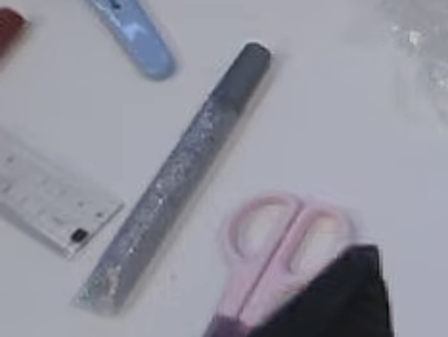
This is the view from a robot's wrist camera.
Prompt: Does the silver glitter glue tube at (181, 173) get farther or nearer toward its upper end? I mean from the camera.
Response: Farther.

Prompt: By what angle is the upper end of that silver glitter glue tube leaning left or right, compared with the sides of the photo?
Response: Right by 33°.

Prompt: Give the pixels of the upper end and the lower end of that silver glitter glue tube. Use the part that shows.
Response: (263, 47) and (92, 312)

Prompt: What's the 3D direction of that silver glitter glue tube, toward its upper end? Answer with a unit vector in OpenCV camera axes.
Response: x=0.45, y=-0.82, z=0.35

